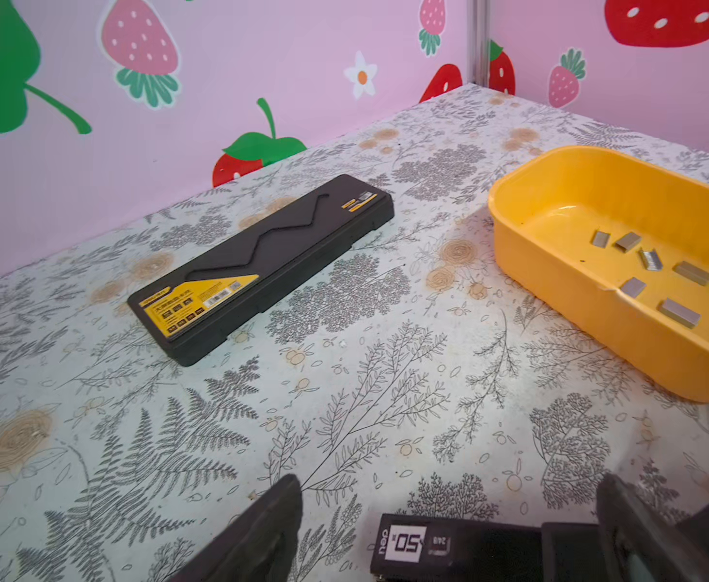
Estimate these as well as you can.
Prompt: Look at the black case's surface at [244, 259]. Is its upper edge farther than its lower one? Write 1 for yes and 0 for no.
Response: 1

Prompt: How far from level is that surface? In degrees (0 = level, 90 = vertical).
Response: 0 degrees

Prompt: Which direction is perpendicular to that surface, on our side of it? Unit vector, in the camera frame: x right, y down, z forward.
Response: x=-0.25, y=-0.69, z=-0.68

